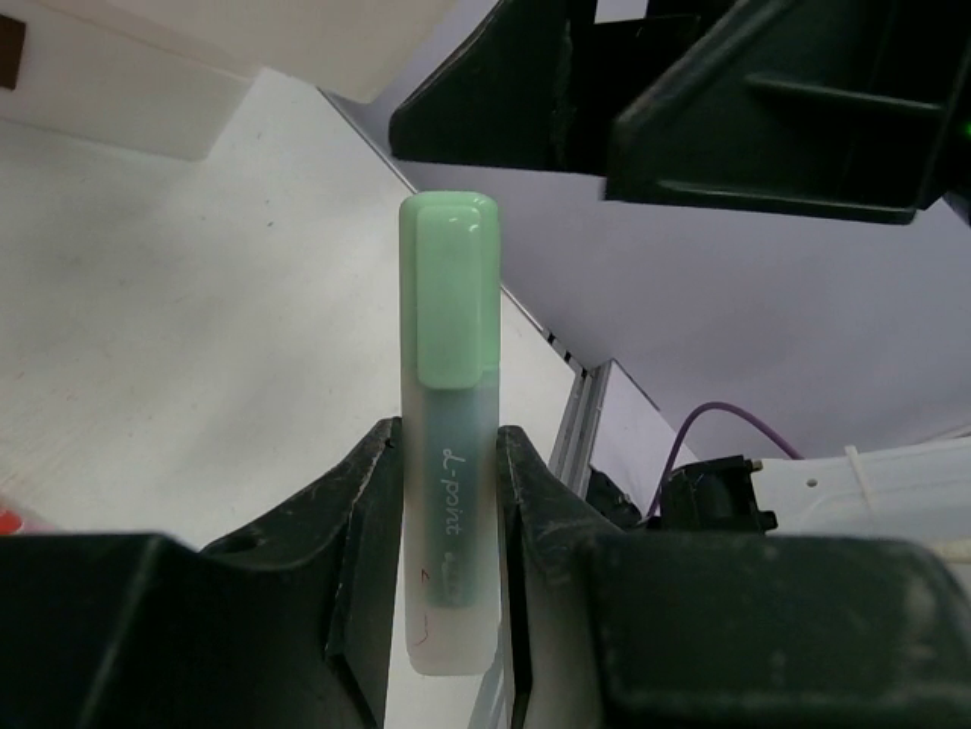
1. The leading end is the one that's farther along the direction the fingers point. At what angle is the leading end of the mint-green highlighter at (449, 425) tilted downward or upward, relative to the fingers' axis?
upward by 47°
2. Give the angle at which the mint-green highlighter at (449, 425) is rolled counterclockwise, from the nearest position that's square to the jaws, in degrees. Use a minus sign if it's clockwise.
-2
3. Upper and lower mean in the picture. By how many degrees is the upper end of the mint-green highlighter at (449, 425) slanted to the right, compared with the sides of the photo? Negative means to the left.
1
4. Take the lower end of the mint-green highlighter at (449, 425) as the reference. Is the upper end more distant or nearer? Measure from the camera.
nearer
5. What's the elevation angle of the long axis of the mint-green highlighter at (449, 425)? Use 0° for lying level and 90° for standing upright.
34°
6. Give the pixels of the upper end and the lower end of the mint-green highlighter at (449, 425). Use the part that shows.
(454, 192) and (443, 675)
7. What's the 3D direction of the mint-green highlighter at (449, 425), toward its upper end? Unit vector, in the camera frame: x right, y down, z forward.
[0.03, -0.99, -0.12]
